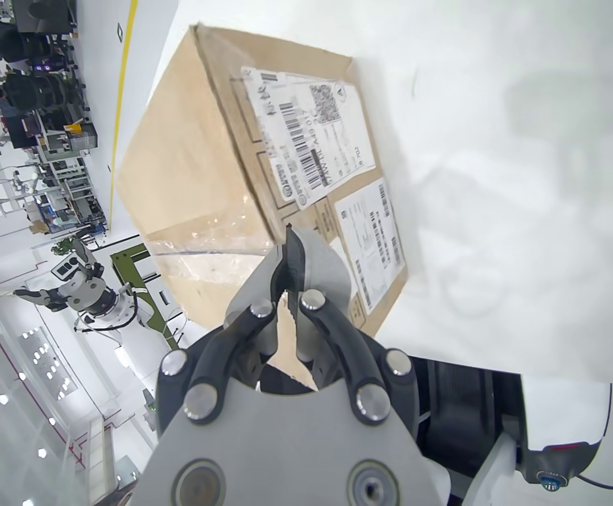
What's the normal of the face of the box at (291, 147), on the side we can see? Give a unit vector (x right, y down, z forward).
(0.68, 0.01, -0.73)
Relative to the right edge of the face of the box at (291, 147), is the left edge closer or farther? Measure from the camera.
Closer.
